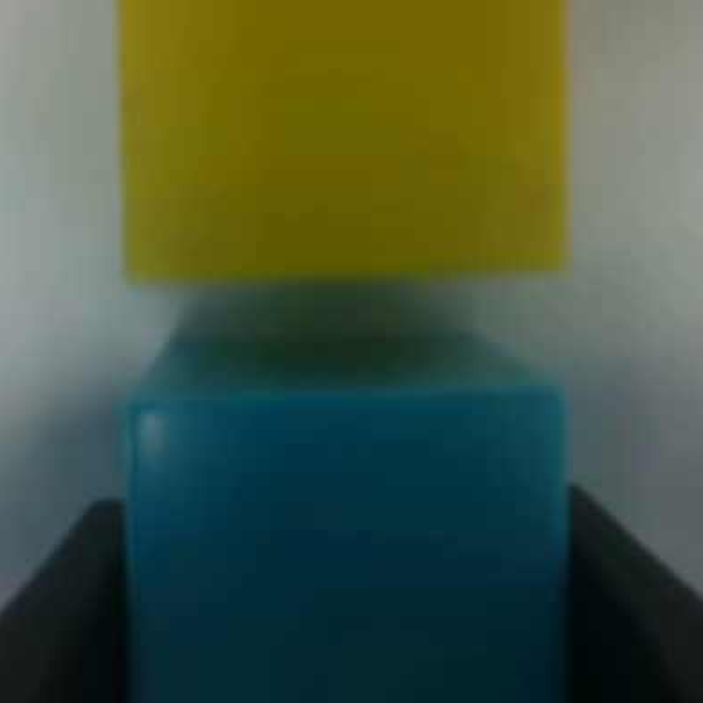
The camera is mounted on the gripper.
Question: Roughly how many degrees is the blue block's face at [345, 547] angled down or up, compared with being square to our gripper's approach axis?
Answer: up by 17°

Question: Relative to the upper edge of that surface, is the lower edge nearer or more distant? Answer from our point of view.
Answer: more distant

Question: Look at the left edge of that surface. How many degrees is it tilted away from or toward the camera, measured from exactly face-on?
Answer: toward the camera by 5°

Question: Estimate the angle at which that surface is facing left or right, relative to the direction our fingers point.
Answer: 0°

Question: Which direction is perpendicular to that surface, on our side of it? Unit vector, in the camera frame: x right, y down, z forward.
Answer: [0.10, 0.16, -0.98]

